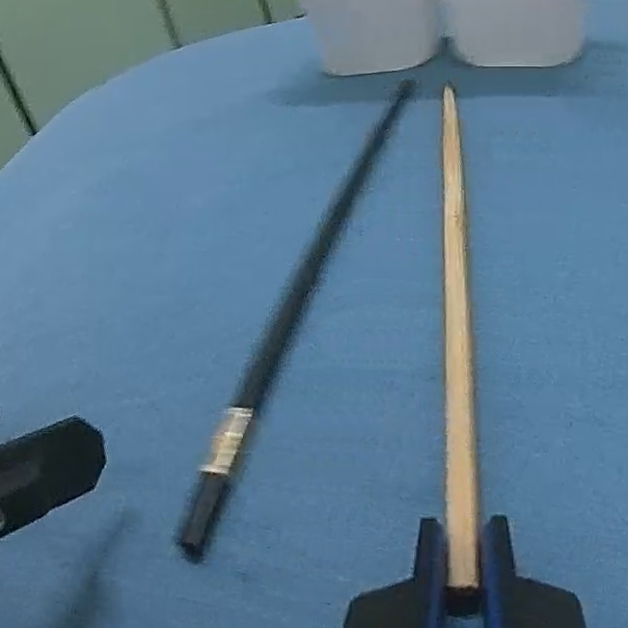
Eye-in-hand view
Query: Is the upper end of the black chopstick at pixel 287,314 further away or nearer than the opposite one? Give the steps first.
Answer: Ends: upper 411,80; lower 183,557
Axis, lower to upper (right, down, forward): x=0.31, y=-0.69, z=0.65
Result: further away
